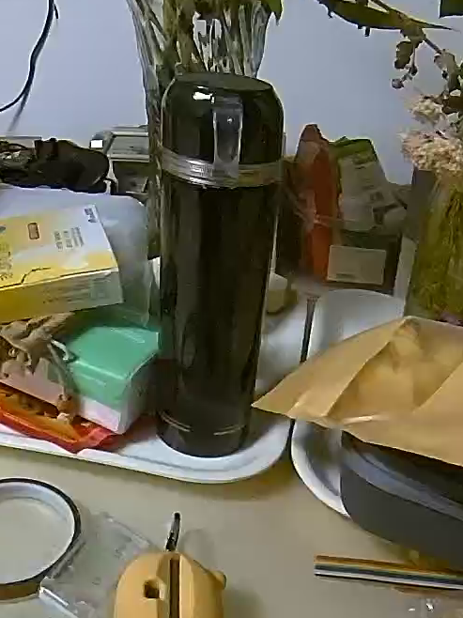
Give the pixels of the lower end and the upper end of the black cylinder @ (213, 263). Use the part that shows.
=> (197, 456) and (221, 73)
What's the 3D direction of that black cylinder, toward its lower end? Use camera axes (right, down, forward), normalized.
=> (-0.10, 0.85, 0.51)
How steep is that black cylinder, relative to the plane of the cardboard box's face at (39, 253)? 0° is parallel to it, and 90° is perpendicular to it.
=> 85°
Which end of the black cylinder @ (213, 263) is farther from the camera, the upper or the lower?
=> the lower end
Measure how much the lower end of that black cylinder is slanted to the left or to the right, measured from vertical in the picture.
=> to the left by 3°
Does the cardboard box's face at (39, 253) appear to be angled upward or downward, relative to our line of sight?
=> upward
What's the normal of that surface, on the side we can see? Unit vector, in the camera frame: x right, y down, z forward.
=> (0.02, -0.84, -0.55)
